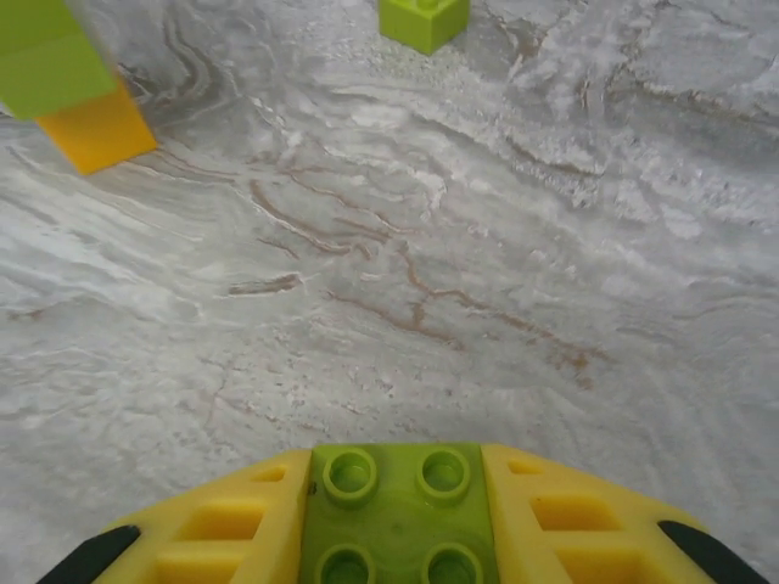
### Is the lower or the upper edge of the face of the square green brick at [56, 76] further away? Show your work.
Normal (right, down, forward): [0.49, 0.77, -0.41]
Result: Lower

